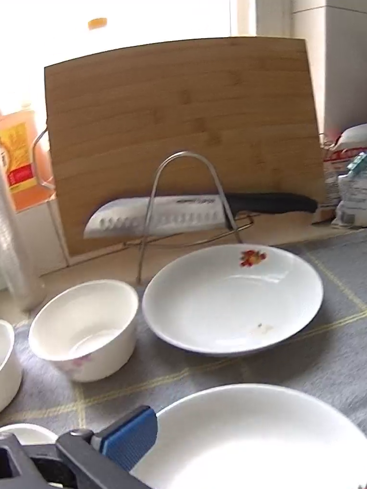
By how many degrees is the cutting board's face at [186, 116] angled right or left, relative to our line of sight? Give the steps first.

Normal (right, down, forward): (0.15, 0.11, -0.98)
Result: Right by 9 degrees

